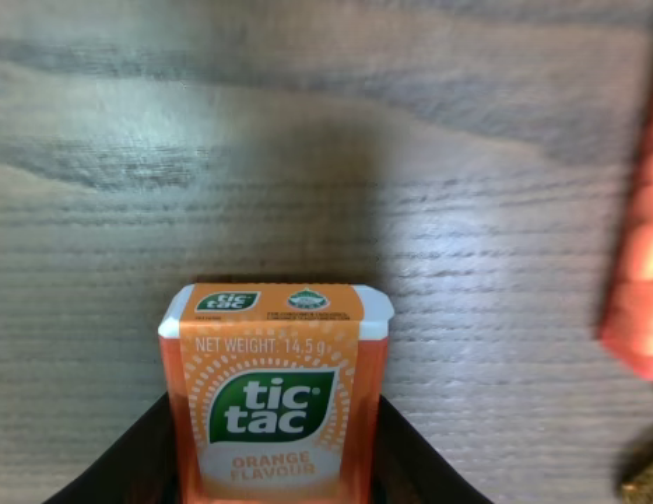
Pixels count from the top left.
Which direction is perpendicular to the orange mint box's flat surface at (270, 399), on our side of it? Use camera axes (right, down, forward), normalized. [0.14, 0.27, -0.95]
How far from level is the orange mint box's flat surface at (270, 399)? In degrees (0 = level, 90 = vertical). 3°
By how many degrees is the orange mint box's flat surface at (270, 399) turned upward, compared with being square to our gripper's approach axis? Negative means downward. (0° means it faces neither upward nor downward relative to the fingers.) 11
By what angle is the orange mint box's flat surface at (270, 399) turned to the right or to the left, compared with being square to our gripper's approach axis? 5° to the right
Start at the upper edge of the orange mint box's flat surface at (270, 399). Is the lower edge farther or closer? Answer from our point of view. farther
